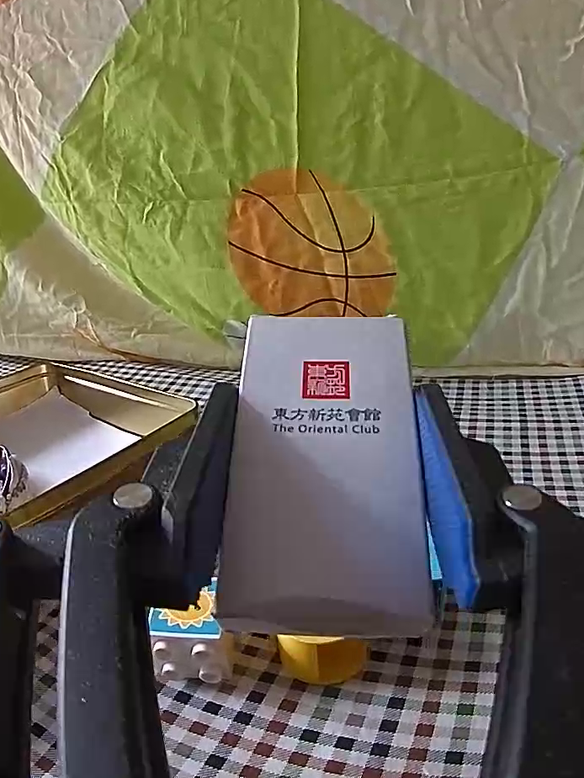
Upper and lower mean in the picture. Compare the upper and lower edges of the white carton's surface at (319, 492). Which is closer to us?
The lower edge.
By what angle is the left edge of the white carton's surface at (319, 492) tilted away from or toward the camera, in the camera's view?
1 deg away from the camera.
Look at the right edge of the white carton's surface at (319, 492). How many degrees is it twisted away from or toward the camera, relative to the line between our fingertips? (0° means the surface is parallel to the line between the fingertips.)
0 deg.
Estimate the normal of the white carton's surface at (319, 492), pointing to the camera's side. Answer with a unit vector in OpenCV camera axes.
x=-0.05, y=-0.52, z=-0.85
